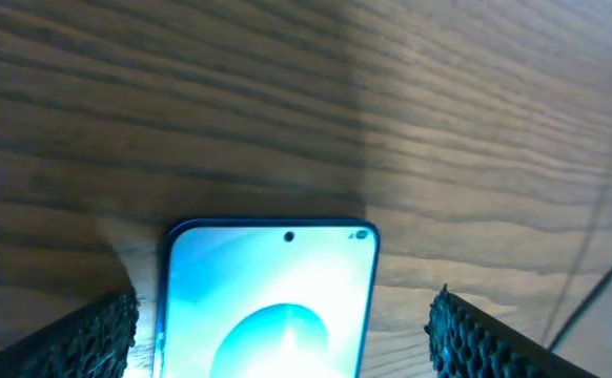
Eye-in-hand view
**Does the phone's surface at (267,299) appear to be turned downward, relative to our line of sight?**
Yes

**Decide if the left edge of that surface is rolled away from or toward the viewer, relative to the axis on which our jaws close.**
Toward the viewer

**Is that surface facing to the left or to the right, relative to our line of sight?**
To the right

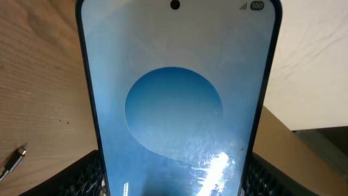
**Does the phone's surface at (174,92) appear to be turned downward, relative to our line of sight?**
Yes

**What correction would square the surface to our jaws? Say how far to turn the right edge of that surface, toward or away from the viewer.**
Turn it 2° away from the viewer

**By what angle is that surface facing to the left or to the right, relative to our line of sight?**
3° to the left

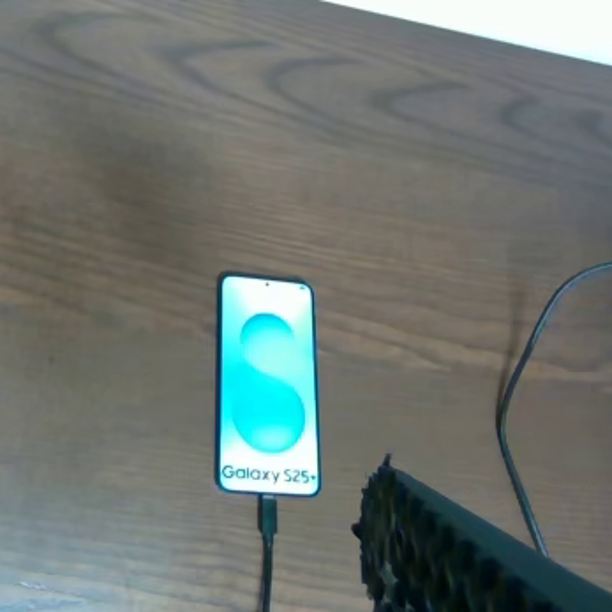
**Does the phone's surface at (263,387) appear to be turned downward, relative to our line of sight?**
No

